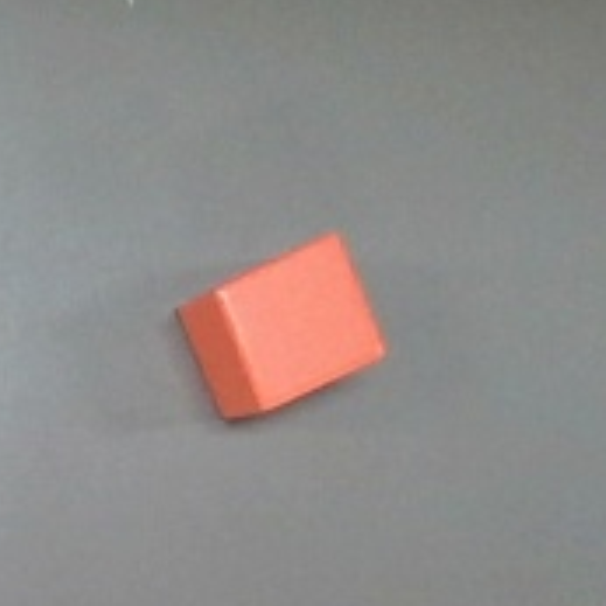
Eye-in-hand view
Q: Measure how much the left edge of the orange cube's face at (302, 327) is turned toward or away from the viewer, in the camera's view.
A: 22° toward
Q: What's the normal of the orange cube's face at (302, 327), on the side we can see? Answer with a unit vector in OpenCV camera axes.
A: (0.37, 0.02, -0.93)
